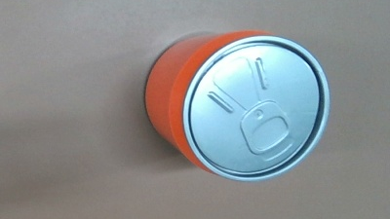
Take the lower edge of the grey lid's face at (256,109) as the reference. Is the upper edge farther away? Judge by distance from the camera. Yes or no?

no

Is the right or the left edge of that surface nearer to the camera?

left

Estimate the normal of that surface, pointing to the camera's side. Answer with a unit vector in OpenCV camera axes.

(0.28, 0.14, -0.95)

